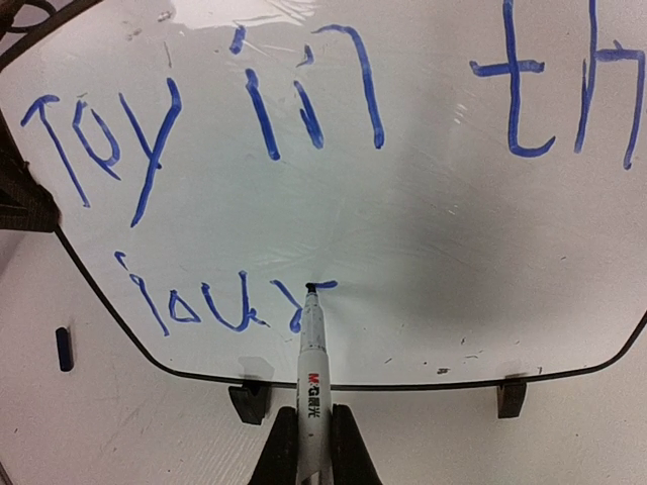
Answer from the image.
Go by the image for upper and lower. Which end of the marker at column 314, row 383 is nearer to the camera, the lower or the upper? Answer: lower
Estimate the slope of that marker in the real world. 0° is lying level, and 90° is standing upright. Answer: 30 deg
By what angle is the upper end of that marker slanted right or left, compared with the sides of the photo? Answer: left by 1 deg
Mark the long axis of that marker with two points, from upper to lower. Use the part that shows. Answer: column 312, row 283 and column 315, row 484
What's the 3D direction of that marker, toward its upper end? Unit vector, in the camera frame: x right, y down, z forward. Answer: (-0.04, -0.49, 0.87)
